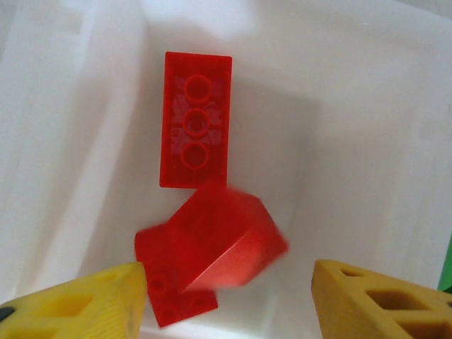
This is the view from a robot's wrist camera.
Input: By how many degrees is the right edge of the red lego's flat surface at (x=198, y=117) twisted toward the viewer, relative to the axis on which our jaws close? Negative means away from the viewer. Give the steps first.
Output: Normal (right, down, forward): [0.13, 0.04, -0.99]
Line between the fingertips: [1.00, -0.01, -0.01]
Result: -8
